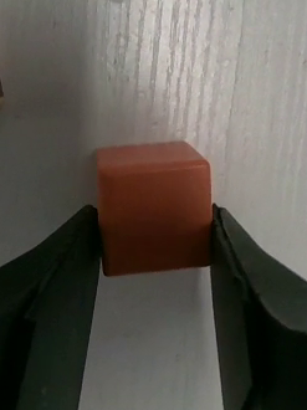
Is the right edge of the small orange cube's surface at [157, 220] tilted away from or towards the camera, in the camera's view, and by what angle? 6° away
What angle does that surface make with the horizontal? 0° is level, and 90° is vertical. 3°
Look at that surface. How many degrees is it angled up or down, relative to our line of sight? 18° down
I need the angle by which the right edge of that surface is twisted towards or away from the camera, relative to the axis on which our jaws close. 8° away
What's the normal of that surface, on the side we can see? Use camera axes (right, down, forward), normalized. [0.09, 0.28, -0.95]
